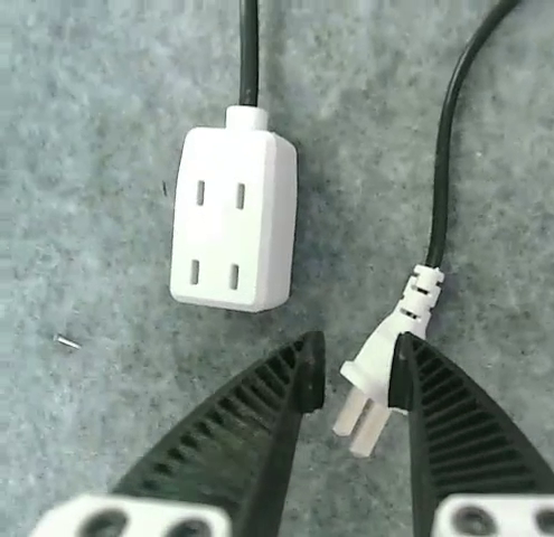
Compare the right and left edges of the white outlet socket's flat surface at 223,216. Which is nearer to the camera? right
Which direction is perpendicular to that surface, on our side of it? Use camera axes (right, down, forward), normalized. x=-0.42, y=0.04, z=-0.91
